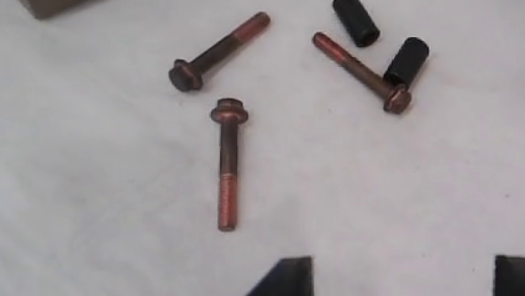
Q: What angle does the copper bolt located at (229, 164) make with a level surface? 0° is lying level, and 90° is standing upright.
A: 1 deg
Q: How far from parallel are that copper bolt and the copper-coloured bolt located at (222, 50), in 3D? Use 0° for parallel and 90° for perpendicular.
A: 42 deg
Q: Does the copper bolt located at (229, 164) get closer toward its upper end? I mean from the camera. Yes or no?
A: no
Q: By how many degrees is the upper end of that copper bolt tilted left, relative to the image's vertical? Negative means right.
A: -1
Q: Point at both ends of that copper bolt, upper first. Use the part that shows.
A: (230, 98) and (228, 231)
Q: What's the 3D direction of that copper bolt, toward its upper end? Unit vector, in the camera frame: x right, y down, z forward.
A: [-0.01, -0.90, 0.44]
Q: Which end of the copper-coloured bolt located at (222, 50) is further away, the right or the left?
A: right
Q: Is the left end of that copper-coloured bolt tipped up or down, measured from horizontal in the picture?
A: down
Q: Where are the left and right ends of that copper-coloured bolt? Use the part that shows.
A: (174, 85) and (268, 16)
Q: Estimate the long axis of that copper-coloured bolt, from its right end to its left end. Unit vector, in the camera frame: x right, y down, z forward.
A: [-0.65, 0.61, -0.46]
